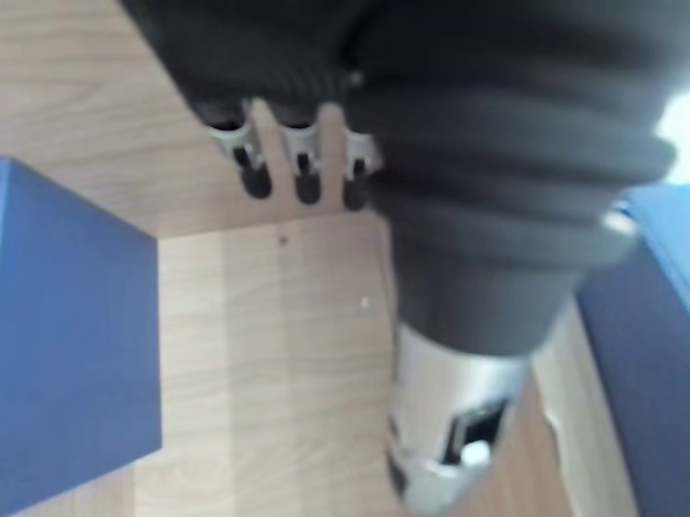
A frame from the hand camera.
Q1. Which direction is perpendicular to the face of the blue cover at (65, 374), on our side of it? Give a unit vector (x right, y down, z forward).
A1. x=0.99, y=-0.15, z=-0.06

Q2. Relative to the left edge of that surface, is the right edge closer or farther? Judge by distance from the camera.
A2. farther

